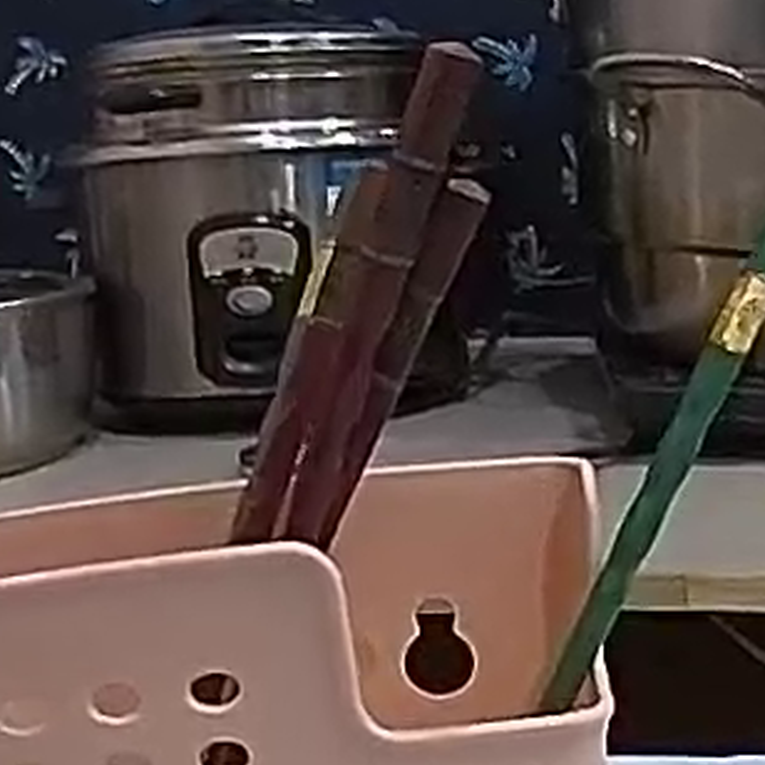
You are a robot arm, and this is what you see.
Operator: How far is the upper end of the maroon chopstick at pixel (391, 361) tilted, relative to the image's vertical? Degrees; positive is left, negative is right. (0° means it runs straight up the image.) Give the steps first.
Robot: Ends: upper (479, 185); lower (305, 541)
Result: -26
